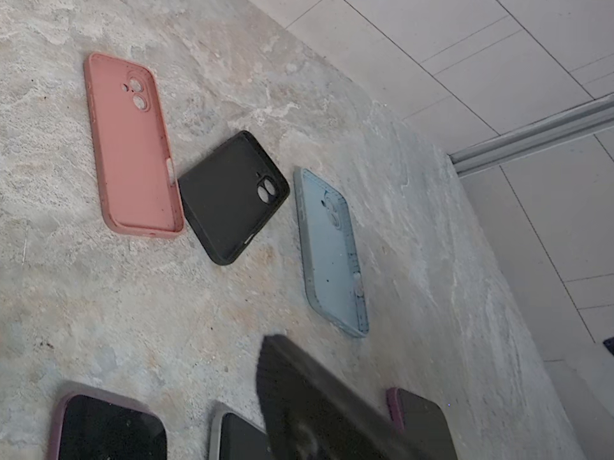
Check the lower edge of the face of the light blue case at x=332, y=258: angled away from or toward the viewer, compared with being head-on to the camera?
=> Toward the viewer
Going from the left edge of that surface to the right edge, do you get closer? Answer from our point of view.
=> Nope
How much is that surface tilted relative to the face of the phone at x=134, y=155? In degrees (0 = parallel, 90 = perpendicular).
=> 1°
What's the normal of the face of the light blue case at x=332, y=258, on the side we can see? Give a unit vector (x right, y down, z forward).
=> x=0.81, y=-0.33, z=-0.48
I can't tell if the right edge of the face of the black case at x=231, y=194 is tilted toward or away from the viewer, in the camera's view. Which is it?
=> Away from the viewer
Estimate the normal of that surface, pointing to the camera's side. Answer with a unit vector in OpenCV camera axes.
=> x=0.82, y=-0.33, z=-0.47
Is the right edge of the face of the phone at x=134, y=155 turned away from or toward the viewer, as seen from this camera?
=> Away from the viewer
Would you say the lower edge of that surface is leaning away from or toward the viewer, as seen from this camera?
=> Toward the viewer
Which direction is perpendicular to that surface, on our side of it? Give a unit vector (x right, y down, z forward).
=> x=0.81, y=-0.33, z=-0.48
